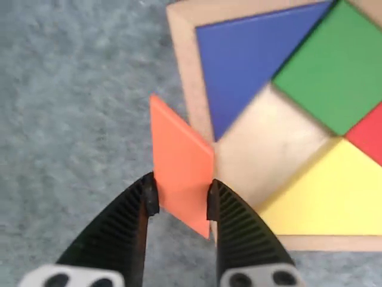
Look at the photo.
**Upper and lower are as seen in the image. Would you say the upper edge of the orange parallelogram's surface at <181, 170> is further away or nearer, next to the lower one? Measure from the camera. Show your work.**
Normal (right, down, forward): [-0.25, 0.48, -0.84]
Result: Nearer

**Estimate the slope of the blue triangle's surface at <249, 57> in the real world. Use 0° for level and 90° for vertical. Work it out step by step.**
Normal (right, down, forward): [-0.17, 0.42, -0.89]
Up: [-0.19, 0.39, -0.90]
Result: 2 degrees

